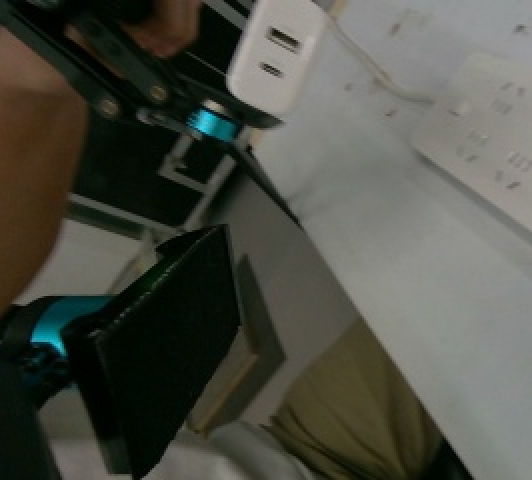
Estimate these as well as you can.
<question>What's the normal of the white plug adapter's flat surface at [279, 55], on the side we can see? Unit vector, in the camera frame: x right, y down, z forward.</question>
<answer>x=-0.07, y=0.28, z=-0.96</answer>
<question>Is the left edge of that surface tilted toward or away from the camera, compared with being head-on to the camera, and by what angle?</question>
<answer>2° away from the camera</answer>
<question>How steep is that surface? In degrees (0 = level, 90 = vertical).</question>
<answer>66°</answer>
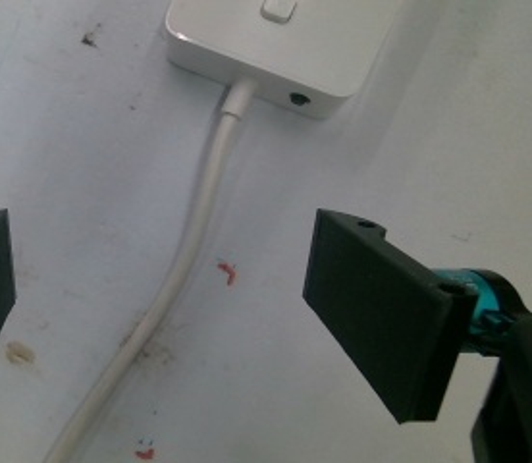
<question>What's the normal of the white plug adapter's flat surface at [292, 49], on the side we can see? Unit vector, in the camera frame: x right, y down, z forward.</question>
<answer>x=0.17, y=0.00, z=-0.99</answer>
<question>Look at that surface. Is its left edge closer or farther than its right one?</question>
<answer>closer</answer>
